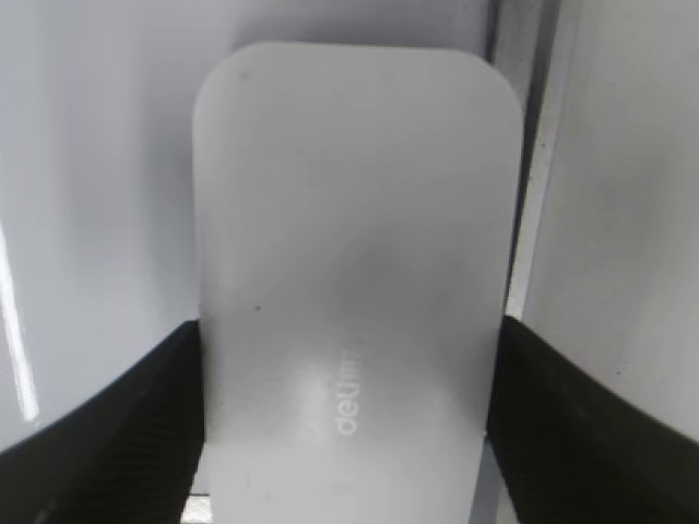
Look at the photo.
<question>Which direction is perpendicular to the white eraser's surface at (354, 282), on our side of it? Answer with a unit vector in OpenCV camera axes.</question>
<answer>x=0.04, y=0.25, z=-0.97</answer>
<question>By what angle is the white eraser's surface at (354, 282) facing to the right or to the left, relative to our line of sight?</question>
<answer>3 degrees right.</answer>
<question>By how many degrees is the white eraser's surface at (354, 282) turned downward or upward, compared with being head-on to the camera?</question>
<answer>17 degrees down.</answer>
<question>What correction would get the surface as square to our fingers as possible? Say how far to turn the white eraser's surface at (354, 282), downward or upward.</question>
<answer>Turn it 12 degrees down.</answer>
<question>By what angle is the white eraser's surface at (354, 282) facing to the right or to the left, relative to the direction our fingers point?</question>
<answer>1 degree right.</answer>
